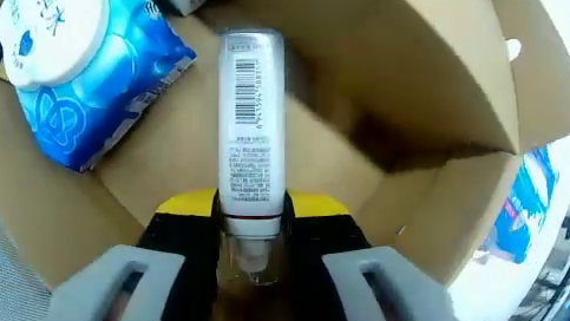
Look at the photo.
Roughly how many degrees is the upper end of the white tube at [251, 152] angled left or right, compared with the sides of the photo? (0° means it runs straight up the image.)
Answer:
left by 1 deg
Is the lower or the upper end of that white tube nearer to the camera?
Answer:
the upper end
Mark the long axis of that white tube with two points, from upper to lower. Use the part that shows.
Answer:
[249, 30] and [252, 272]
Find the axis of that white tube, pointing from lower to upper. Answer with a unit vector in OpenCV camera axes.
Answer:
(-0.01, -0.98, -0.22)
